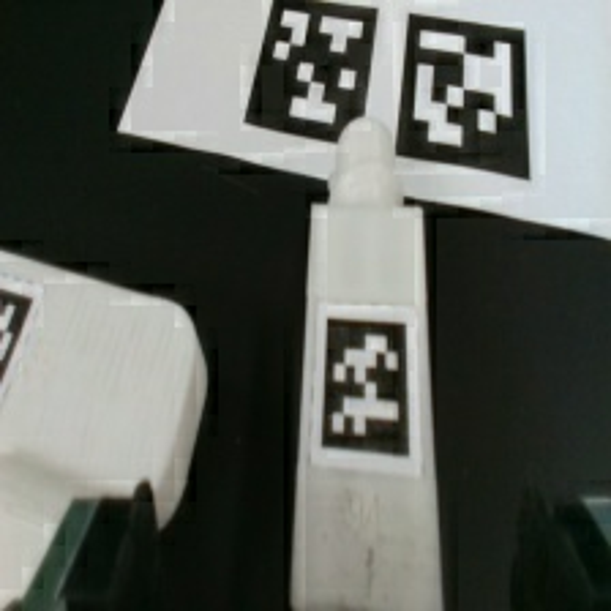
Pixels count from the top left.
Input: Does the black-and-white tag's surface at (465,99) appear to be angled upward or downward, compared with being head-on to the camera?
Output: Upward.
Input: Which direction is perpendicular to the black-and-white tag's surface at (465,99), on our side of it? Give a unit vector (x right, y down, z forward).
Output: (-0.08, -0.54, -0.84)
